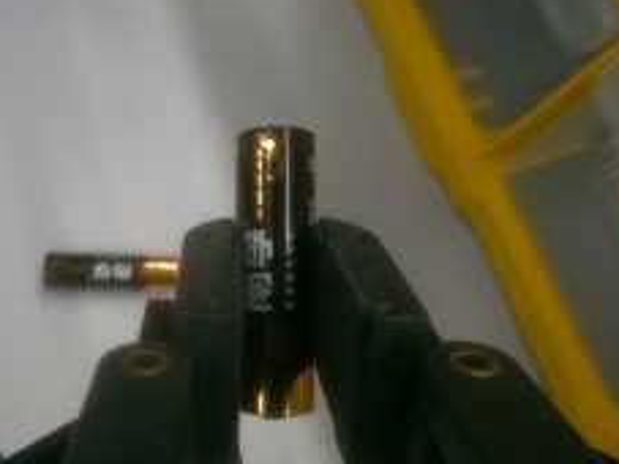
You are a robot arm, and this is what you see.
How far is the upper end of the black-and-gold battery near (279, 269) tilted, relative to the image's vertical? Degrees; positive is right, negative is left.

-1

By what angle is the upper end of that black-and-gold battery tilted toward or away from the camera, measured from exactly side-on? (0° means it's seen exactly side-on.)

0°

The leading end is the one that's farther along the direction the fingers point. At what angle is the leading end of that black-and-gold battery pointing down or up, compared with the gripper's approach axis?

68° up

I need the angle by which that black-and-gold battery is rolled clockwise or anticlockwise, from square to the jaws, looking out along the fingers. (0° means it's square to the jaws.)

1° anticlockwise

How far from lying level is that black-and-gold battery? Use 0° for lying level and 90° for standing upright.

15°

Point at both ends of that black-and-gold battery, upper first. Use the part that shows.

(276, 126) and (282, 416)

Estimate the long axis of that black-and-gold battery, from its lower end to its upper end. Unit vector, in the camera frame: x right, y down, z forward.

x=-0.02, y=-1.00, z=0.06

